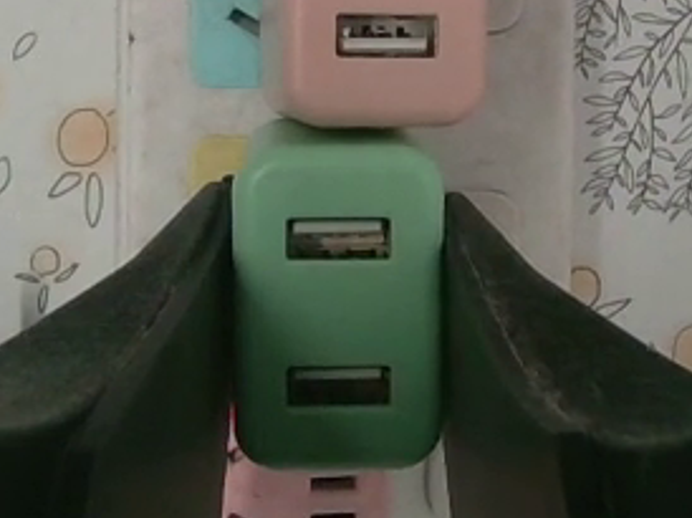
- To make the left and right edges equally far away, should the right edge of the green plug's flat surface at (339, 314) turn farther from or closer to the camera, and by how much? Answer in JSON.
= {"turn": "closer", "degrees": 4}
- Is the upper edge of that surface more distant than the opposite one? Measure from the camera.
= No.
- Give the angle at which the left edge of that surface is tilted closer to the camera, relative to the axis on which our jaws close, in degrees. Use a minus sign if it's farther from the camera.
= 5
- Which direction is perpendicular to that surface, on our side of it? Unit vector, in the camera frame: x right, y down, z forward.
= x=0.08, y=0.19, z=-0.98
